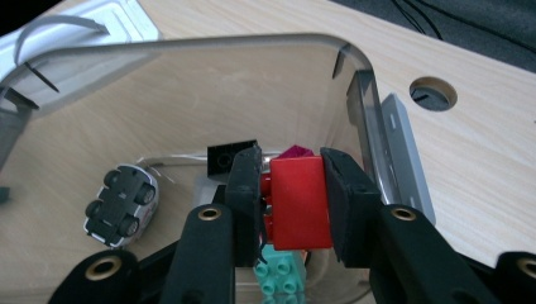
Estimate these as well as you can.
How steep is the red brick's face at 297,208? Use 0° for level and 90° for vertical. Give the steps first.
Normal (right, down, forward): (-0.05, -0.23, -0.97)
Up: (-0.08, -0.46, -0.88)
Result: 14 degrees

